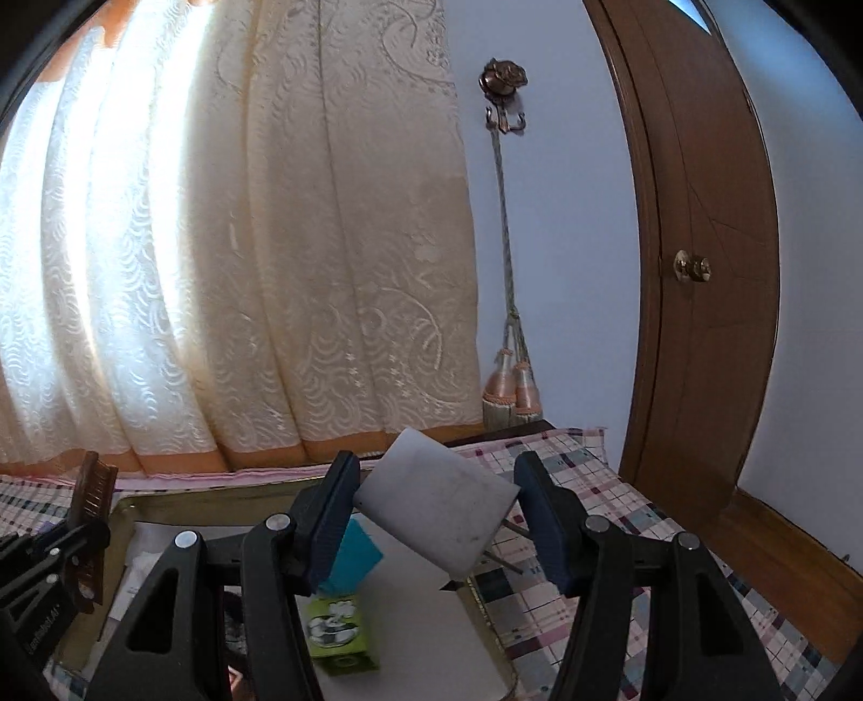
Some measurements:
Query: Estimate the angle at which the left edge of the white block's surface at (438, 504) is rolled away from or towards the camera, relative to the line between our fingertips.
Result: 8 degrees away
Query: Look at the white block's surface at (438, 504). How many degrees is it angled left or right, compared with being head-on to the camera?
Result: 7 degrees left
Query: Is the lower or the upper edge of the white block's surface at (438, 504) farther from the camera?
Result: upper
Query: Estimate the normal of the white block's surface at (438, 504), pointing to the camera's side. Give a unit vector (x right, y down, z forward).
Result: x=-0.14, y=-0.66, z=-0.74
